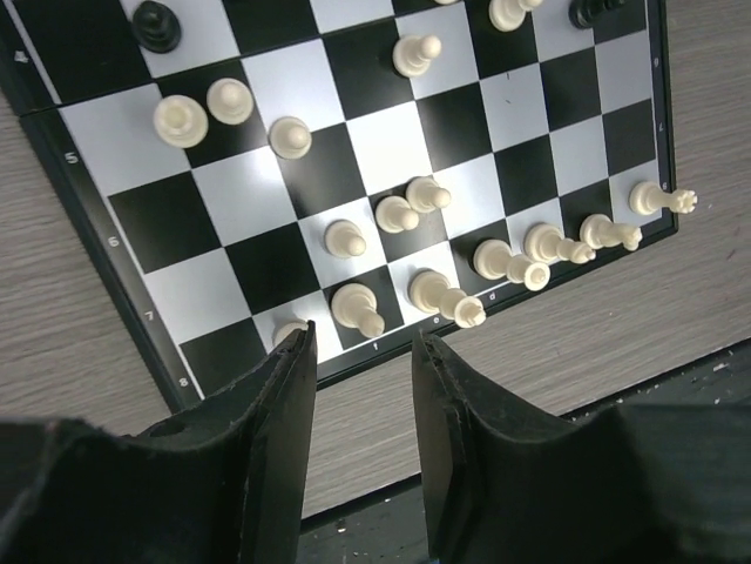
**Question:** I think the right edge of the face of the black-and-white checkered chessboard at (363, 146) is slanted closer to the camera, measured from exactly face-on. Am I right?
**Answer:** Nope

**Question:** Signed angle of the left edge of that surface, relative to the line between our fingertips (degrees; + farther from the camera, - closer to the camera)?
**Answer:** -18

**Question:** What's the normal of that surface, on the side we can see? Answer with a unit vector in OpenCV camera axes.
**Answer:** (0.31, 0.25, -0.92)

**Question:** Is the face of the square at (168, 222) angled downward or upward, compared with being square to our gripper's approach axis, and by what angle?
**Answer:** 35° up

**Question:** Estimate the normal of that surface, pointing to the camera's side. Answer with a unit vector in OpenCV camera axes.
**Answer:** (0.30, 0.25, -0.92)

